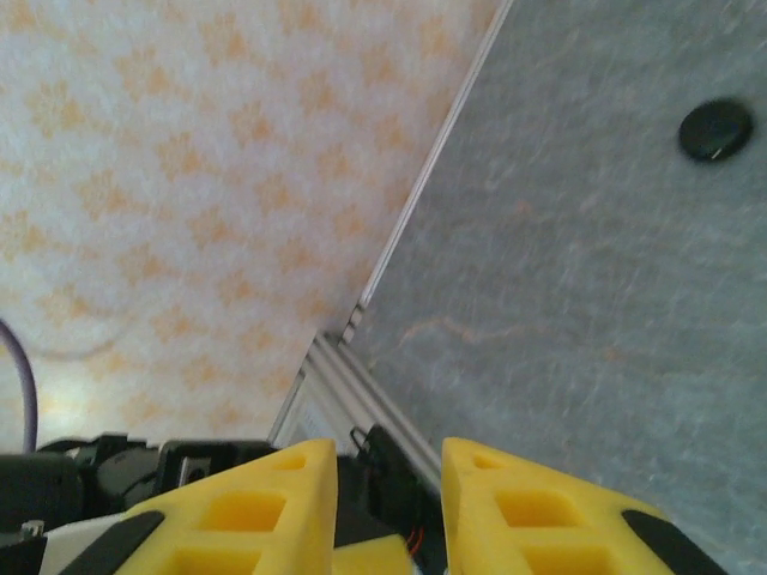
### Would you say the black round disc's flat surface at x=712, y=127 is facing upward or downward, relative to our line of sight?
upward

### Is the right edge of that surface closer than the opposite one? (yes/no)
yes

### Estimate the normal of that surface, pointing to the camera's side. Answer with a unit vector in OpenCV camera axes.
[-0.78, -0.18, -0.60]

